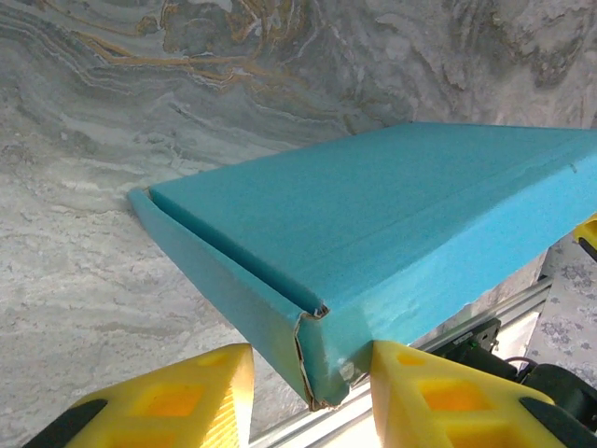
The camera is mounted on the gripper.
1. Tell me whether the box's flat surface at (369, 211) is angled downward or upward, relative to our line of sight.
up
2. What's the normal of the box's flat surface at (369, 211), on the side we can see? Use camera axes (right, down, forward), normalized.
x=-0.11, y=-0.91, z=-0.40
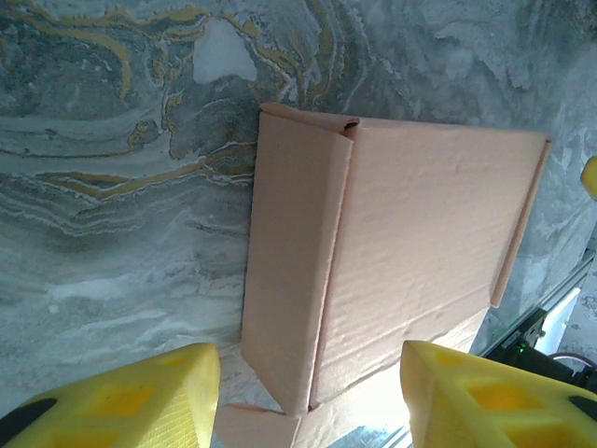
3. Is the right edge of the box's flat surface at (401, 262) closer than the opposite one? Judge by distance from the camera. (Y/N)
N
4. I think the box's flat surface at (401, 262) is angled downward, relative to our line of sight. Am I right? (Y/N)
Y
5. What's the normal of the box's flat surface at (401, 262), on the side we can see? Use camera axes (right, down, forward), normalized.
x=0.61, y=0.35, z=-0.72
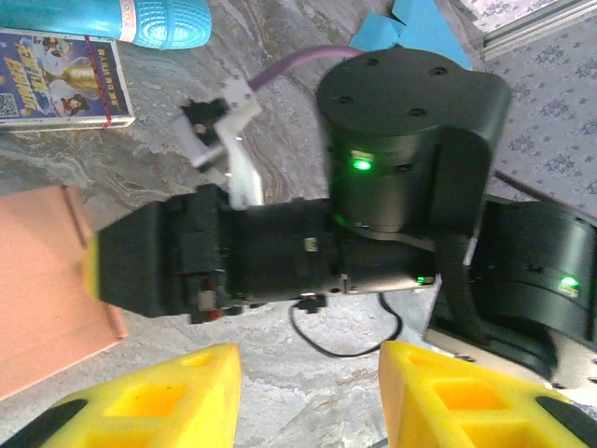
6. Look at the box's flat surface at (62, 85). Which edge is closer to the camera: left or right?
left
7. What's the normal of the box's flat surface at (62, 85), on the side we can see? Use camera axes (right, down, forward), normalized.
x=0.64, y=-0.09, z=-0.76
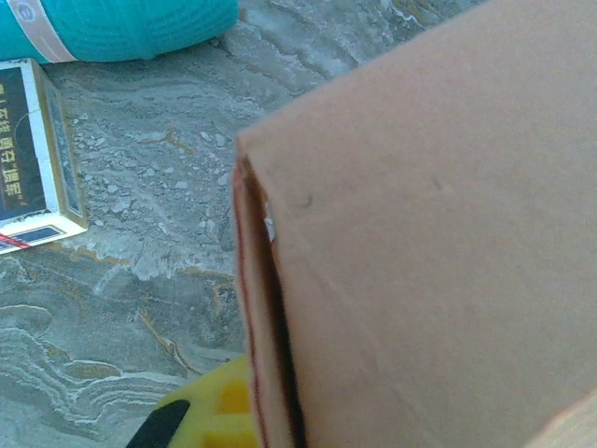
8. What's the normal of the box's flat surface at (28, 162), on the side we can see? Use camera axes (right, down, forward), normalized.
x=0.16, y=-0.29, z=-0.94
